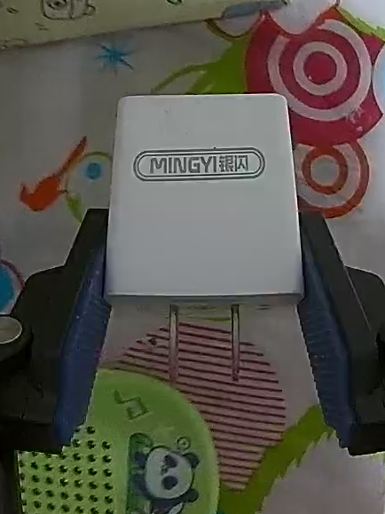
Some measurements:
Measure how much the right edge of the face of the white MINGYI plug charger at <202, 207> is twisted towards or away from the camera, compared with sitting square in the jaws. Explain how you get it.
Normal (right, down, forward): x=-0.04, y=-0.21, z=-0.98
Line between the fingertips: x=1.00, y=0.00, z=-0.02
Result: towards the camera by 1 degree
